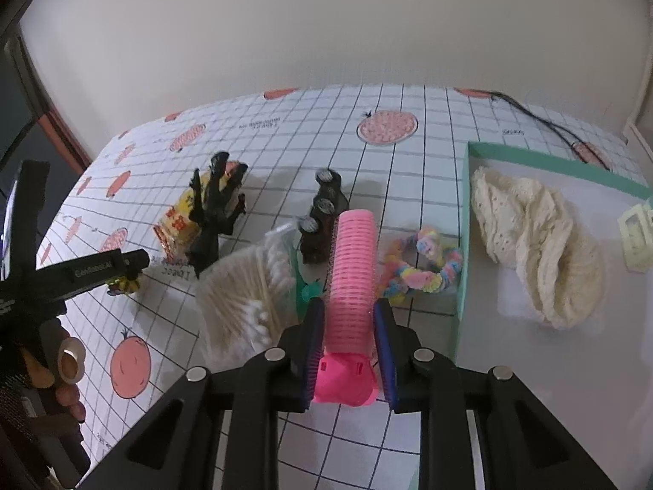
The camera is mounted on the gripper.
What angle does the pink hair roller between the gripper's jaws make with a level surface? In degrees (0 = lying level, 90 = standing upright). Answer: 4°
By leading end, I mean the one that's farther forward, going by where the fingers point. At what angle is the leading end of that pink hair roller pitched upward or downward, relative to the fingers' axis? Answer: Upward by 47°
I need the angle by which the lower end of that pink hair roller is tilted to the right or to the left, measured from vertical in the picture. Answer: To the left by 4°
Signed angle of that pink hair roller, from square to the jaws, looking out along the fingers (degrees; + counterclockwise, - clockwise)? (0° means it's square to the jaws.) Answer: -6
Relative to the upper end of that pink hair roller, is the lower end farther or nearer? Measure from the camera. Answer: Nearer
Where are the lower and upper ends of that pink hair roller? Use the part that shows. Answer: [343, 405] and [358, 209]
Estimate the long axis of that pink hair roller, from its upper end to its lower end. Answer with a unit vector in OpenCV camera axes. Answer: (-0.11, 0.89, -0.43)
